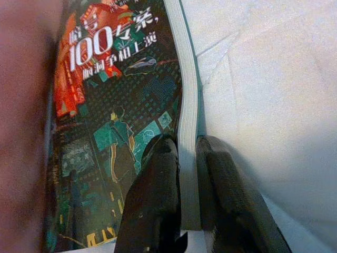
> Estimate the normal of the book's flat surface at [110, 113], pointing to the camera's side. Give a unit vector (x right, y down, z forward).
x=-0.47, y=-0.22, z=-0.85
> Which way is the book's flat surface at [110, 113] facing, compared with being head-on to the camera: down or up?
up
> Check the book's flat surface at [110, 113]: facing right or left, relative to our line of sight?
left
